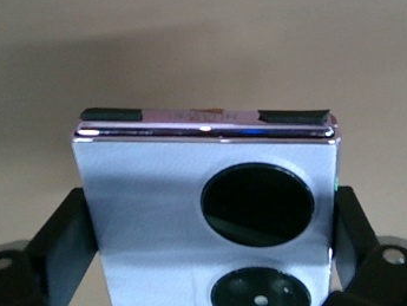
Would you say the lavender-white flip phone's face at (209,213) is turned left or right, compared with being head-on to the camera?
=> Left.
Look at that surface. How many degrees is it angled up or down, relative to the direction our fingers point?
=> Down by 17°.
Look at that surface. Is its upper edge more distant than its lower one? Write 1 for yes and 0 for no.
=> 0
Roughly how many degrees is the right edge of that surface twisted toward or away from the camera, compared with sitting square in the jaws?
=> Toward the camera by 5°.
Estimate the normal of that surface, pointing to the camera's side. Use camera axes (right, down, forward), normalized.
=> (-0.15, 0.61, -0.78)
